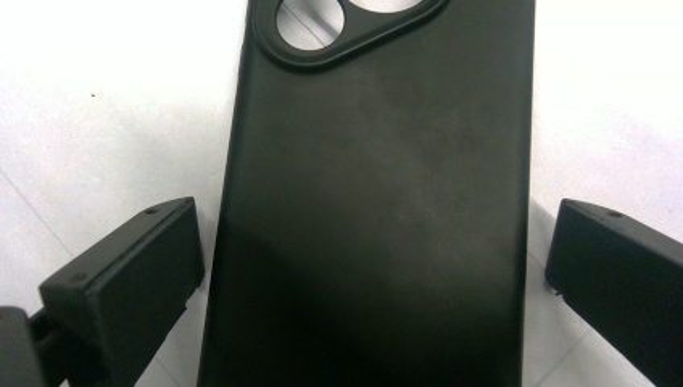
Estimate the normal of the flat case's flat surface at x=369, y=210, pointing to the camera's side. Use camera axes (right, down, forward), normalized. [0.01, -0.07, -1.00]
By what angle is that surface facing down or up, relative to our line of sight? Up by 1 deg
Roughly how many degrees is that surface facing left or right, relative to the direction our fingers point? 0 deg
